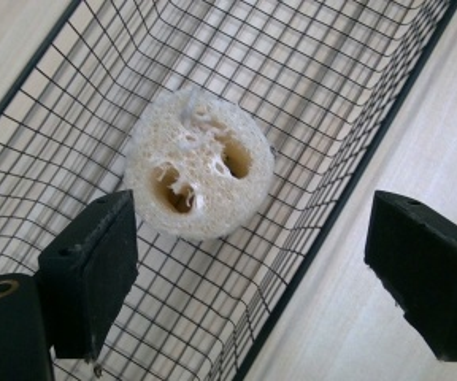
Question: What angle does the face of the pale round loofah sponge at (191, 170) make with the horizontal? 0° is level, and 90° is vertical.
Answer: 15 degrees

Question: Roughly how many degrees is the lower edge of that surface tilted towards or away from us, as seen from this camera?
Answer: 4 degrees away

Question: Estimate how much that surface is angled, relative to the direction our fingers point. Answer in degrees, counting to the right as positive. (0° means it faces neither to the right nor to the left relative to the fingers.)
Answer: 3

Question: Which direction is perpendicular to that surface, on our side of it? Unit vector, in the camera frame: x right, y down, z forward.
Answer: [0.06, 0.13, -0.99]

